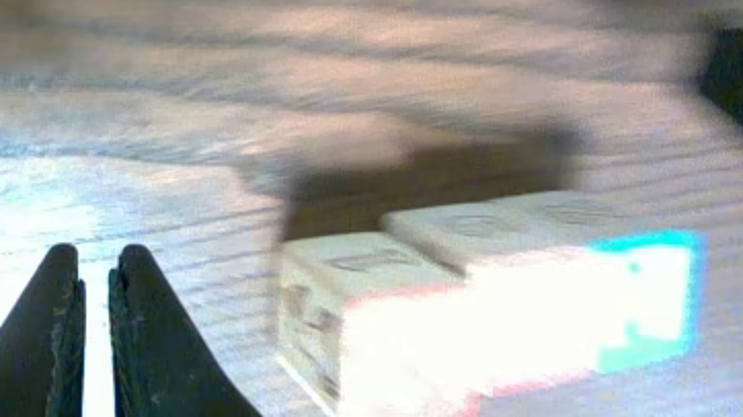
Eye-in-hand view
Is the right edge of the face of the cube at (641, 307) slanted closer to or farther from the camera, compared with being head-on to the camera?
farther from the camera
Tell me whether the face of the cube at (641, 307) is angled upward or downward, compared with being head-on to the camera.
downward
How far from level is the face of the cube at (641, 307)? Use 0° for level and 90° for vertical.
1°
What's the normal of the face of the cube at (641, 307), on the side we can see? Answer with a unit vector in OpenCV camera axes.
(0.58, 0.30, -0.76)
